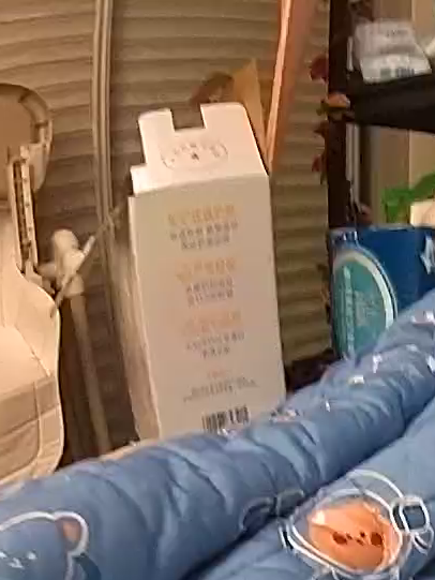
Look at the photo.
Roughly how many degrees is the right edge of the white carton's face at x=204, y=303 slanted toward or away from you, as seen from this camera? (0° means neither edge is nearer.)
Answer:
away from me by 12°
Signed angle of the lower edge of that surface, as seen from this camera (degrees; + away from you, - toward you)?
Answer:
3
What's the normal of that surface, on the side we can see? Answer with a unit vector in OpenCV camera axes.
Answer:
x=0.22, y=0.03, z=-0.98
